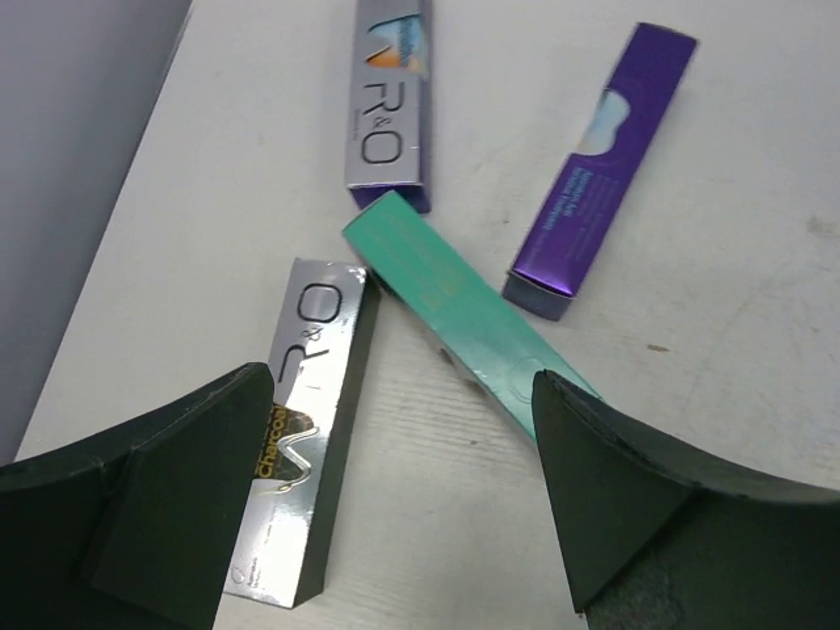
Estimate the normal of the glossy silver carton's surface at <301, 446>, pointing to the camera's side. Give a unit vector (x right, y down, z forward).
x=-0.11, y=-0.27, z=-0.96

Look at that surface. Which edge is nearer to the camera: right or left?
right

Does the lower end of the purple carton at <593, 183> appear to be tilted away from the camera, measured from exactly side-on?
nope

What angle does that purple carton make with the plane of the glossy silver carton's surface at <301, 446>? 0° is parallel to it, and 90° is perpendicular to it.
0 degrees

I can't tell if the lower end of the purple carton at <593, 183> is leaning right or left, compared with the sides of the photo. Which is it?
left

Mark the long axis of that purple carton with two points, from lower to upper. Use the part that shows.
<531, 311> and <668, 29>

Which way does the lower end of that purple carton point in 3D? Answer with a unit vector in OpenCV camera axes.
x=-0.46, y=0.86, z=-0.20

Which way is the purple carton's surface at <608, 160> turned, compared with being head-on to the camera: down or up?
up

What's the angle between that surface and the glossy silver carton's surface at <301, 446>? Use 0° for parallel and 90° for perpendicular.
0 degrees

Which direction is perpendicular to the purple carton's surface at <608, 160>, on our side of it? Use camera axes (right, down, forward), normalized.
x=-0.10, y=-0.27, z=-0.96

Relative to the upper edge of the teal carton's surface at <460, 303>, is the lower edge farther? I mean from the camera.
nope

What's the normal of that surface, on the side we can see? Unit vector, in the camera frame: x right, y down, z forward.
x=-0.14, y=-0.27, z=-0.95

